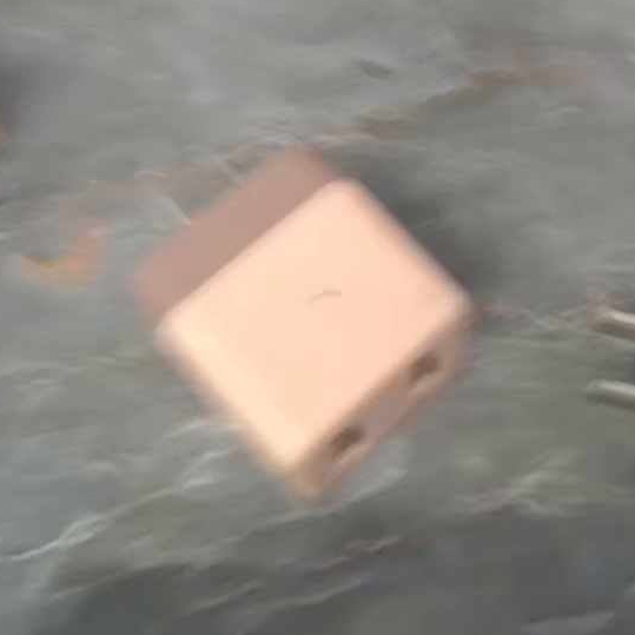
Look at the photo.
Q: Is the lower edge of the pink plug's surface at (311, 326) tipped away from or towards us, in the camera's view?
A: towards us
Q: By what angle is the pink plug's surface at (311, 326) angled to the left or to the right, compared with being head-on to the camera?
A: to the left by 8 degrees
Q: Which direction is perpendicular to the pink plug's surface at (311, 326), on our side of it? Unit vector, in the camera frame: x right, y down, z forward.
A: [-0.12, -0.41, -0.90]
